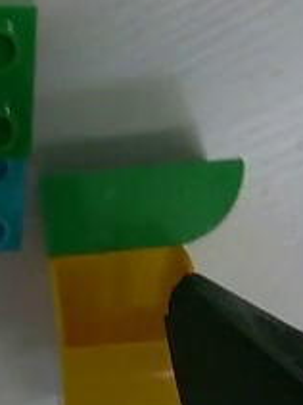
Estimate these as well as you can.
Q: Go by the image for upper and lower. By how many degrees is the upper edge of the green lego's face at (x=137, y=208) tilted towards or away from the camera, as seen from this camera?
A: 4° towards the camera
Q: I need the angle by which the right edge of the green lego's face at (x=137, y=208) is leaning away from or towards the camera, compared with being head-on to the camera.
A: 2° away from the camera
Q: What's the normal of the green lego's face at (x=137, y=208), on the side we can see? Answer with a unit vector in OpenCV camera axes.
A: [0.05, 0.06, -1.00]
